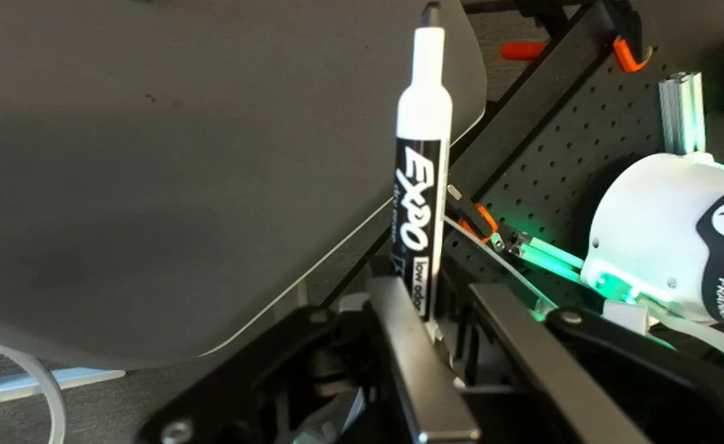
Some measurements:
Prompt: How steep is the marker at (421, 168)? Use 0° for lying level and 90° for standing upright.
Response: 7 deg

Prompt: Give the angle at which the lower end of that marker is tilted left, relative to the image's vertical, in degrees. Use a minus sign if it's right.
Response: 3

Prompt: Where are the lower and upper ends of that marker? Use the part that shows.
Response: (414, 320) and (430, 2)

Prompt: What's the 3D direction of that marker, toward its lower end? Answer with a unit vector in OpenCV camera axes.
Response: x=-0.02, y=0.97, z=0.22

